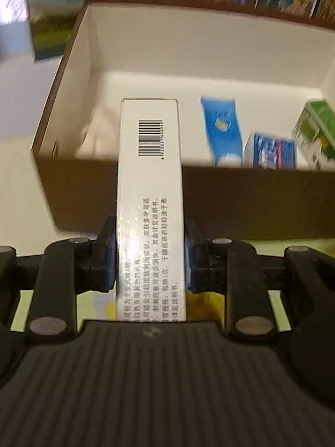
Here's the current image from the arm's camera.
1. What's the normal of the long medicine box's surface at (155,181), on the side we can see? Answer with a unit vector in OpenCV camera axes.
x=0.07, y=-0.32, z=-0.94
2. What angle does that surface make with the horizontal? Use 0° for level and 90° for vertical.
9°
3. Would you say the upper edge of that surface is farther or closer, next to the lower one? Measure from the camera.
Farther
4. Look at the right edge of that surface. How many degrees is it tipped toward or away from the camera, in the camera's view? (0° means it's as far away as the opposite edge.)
Away by 3°
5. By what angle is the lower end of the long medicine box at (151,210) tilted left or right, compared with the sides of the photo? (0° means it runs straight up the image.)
Right by 1°
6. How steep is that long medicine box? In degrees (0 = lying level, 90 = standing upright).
10°
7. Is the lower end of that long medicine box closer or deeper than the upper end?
Closer
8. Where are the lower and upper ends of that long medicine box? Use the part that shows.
(153,322) and (149,98)
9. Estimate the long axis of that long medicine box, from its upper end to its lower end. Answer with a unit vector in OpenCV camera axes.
x=0.04, y=0.95, z=-0.30
